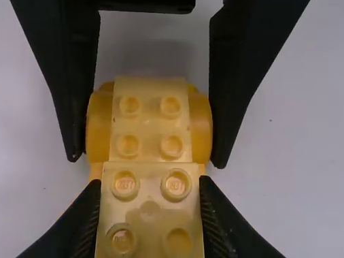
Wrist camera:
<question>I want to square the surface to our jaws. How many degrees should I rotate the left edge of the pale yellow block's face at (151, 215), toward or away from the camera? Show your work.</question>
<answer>Normal (right, down, forward): (0.10, -0.30, -0.95)
Line between the fingertips: (1.00, -0.01, 0.08)
Result: turn it 1° away from the camera</answer>
